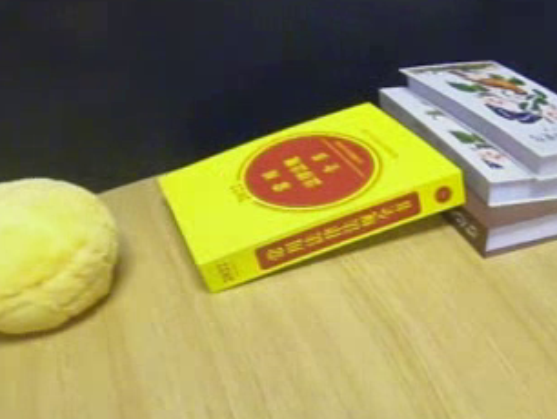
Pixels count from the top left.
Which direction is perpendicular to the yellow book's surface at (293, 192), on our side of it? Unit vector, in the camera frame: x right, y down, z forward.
(-0.24, -0.75, -0.61)
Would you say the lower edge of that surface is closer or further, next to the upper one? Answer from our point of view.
closer
